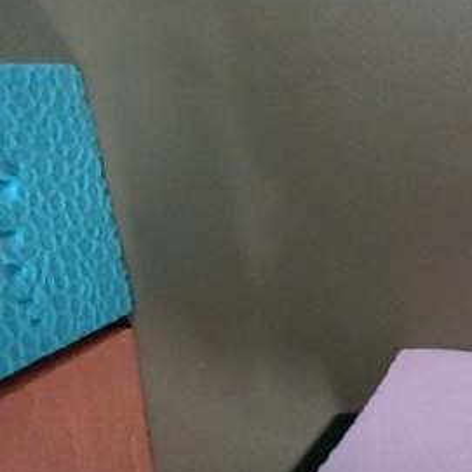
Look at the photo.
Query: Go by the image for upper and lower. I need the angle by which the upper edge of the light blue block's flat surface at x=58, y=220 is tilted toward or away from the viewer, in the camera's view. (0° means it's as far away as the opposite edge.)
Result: 6 degrees away
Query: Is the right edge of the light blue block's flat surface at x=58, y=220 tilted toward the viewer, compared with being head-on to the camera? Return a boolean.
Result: false
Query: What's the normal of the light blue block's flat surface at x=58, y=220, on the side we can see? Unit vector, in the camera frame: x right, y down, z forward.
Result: (0.85, -0.06, -0.52)
